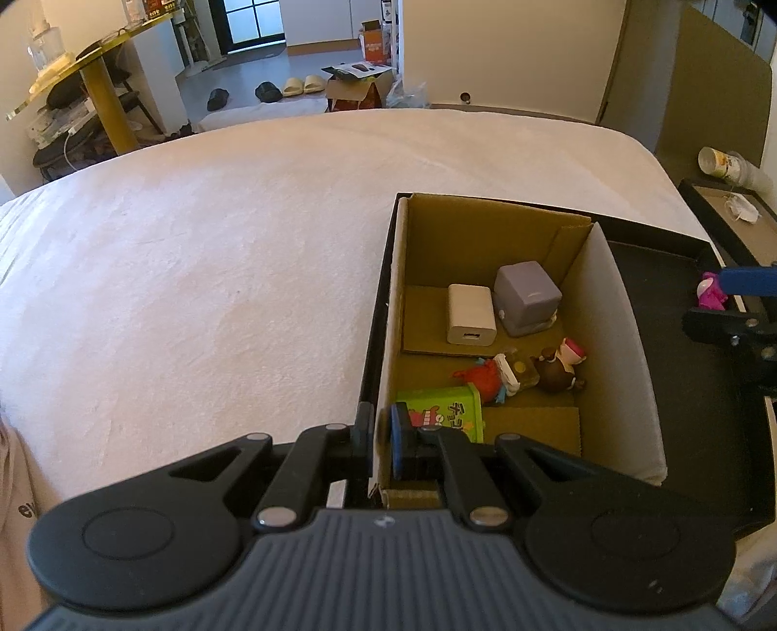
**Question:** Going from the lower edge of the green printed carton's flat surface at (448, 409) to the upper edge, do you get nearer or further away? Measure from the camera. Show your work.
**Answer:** Normal (right, down, forward): x=-0.08, y=-0.48, z=-0.88
Result: Further away.

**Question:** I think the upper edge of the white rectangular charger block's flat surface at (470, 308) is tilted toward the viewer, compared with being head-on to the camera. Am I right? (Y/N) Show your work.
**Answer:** Normal (right, down, forward): x=0.00, y=-0.61, z=-0.79
Result: N

